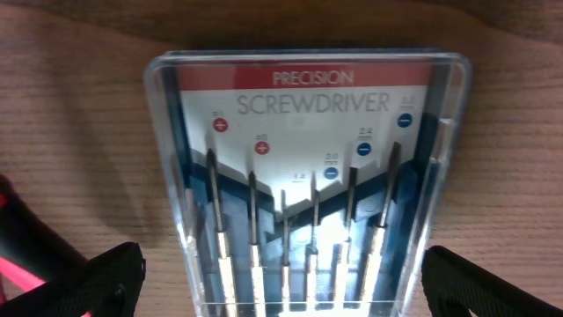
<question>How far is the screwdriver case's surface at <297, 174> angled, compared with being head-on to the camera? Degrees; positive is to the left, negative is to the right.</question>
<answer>-3</answer>
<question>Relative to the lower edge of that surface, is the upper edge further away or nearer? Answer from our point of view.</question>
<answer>nearer</answer>
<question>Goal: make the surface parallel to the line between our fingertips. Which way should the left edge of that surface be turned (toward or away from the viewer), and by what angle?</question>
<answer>0 degrees</answer>
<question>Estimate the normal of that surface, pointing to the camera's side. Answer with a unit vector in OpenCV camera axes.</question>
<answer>(-0.01, 0.39, -0.92)</answer>
